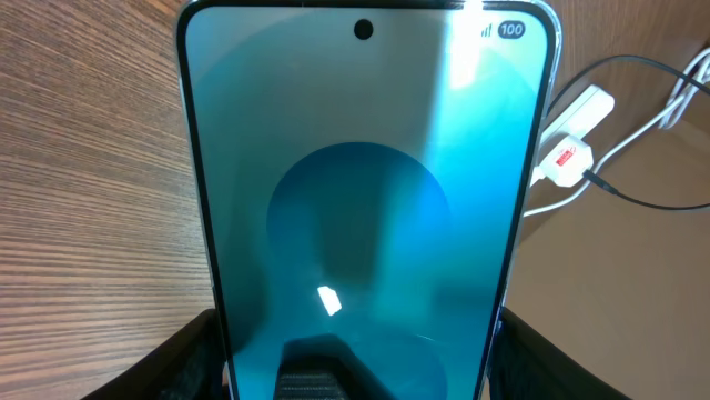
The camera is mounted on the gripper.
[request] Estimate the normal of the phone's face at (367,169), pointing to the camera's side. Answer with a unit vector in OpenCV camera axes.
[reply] x=-0.04, y=0.33, z=-0.94
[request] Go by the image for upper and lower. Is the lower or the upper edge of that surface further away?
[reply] Lower
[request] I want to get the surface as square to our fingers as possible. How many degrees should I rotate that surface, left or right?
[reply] Turn it right by 2 deg
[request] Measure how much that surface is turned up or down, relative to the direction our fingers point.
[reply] Up by 7 deg
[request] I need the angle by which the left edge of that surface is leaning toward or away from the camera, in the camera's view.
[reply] Away by 1 deg
